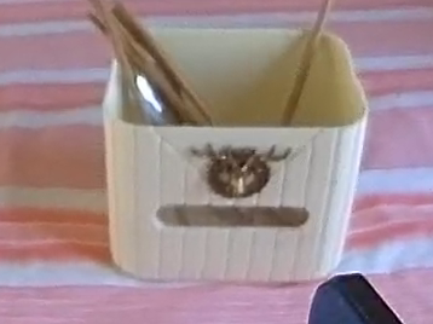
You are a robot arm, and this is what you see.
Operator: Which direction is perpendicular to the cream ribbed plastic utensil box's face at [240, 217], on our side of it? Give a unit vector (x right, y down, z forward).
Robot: (0.01, 0.59, -0.81)
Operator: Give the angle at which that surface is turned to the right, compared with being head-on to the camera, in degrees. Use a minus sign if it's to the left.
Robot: 3
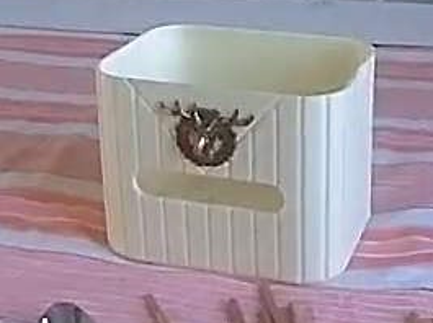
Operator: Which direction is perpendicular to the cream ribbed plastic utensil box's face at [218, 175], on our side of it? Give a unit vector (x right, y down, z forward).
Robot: (-0.34, 0.38, -0.86)
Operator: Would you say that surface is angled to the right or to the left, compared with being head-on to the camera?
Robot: to the left
